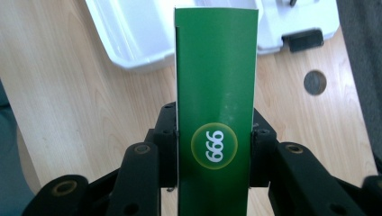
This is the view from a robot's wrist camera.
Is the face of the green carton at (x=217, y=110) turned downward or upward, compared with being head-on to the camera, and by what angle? 11 degrees down.
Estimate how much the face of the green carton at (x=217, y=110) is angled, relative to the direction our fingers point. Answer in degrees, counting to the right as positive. -2
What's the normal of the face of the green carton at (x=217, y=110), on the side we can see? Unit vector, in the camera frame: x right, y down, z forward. x=-0.02, y=0.17, z=-0.98
